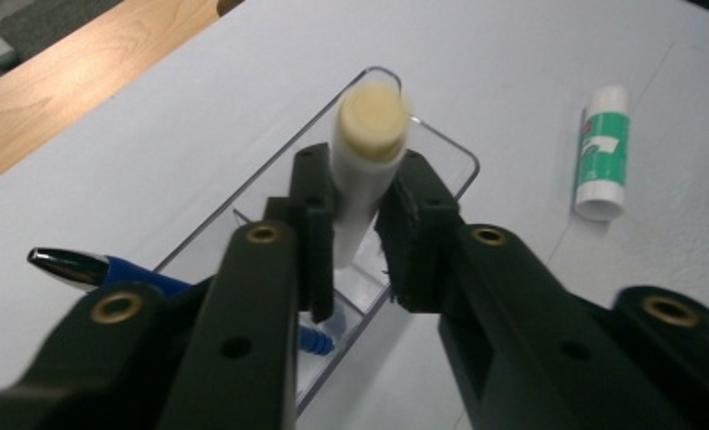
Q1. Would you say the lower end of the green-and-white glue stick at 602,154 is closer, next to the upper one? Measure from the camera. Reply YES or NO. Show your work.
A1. Ends: lower 596,219; upper 608,86
Axis, upper to lower (right, down, forward): (-0.32, 0.85, -0.41)
Result: YES

